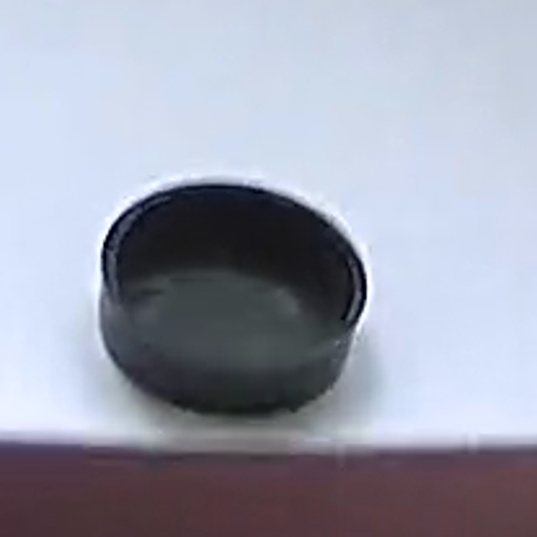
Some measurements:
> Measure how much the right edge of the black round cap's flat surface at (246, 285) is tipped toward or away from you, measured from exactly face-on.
Away by 7 deg
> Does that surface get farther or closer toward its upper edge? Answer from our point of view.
Farther
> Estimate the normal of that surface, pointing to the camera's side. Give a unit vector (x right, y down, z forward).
x=0.10, y=-0.58, z=-0.81
